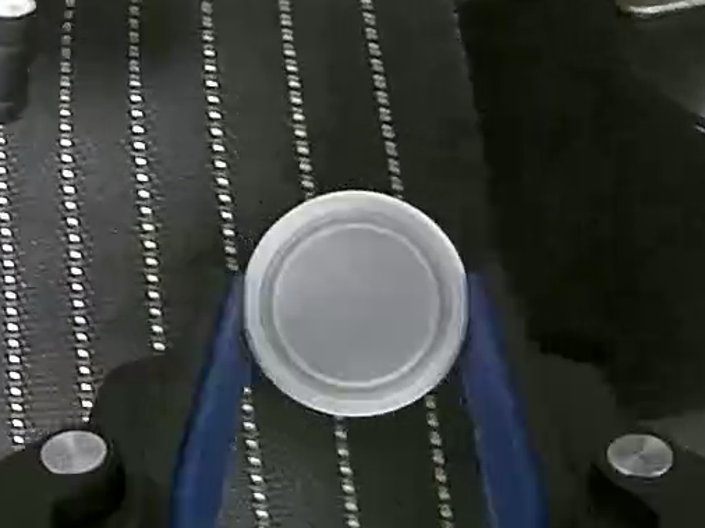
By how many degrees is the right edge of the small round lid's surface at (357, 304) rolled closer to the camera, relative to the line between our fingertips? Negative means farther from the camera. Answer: 11
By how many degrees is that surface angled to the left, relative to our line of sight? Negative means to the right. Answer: 10
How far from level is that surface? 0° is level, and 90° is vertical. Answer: 11 deg
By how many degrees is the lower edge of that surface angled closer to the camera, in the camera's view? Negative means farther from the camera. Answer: -5
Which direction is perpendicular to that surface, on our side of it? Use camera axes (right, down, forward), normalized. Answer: [-0.18, 0.04, -0.98]
